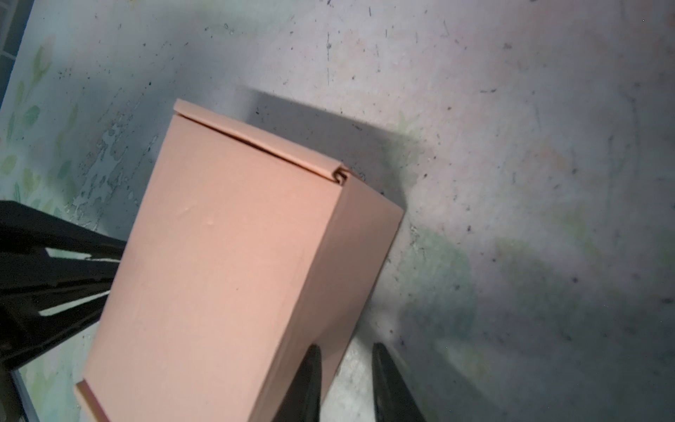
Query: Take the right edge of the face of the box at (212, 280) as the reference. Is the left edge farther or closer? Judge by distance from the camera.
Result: Farther.
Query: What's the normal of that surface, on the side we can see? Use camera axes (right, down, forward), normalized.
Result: [-0.43, -0.14, -0.89]
